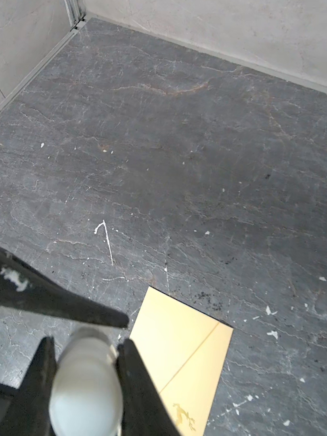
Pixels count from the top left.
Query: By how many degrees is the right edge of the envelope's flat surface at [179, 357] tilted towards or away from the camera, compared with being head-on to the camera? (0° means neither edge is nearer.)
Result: 2 degrees away from the camera
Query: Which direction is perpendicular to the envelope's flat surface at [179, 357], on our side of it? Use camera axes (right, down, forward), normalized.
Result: x=-0.01, y=-0.36, z=-0.93
